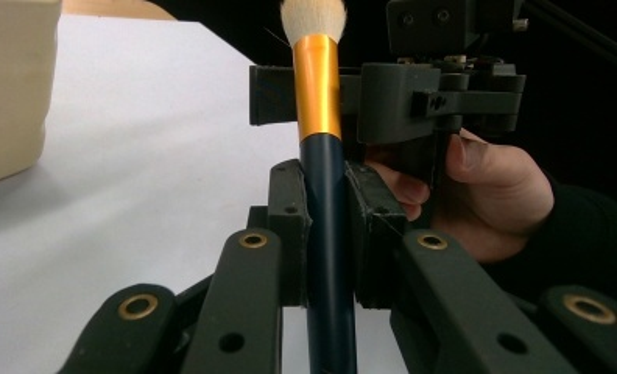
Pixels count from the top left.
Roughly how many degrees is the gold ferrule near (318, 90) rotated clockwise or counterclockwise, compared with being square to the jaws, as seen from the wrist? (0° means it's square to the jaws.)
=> counterclockwise by 3 degrees
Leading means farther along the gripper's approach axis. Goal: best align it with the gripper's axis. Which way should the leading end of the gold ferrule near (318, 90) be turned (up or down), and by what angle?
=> turn it down by 56 degrees
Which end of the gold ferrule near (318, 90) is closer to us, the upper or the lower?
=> the lower end
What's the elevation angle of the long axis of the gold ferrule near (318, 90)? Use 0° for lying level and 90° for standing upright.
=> 30 degrees
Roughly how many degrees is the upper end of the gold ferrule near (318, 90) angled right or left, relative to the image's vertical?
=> left by 5 degrees
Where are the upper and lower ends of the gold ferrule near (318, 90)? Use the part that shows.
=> (313, 35) and (322, 141)
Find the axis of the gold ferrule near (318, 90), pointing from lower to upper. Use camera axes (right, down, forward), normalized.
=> x=-0.06, y=-0.96, z=0.27
